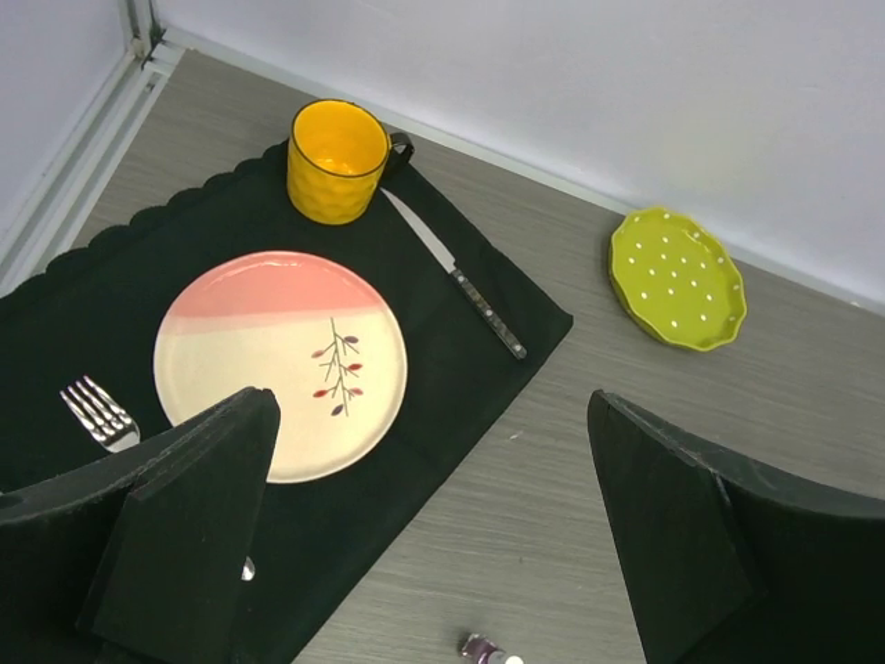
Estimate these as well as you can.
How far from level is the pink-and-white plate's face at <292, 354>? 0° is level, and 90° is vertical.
1°
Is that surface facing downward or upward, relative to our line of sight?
up
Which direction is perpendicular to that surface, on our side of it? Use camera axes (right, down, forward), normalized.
x=0.32, y=-0.39, z=-0.86
